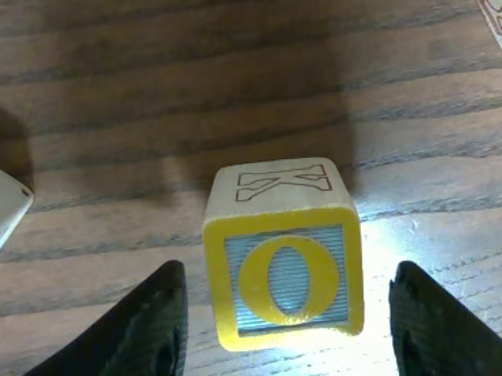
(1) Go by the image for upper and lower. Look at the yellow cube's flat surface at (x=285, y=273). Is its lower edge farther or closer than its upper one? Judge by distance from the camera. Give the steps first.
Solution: Normal (right, down, forward): (-0.04, 0.33, -0.94)
Result: Farther
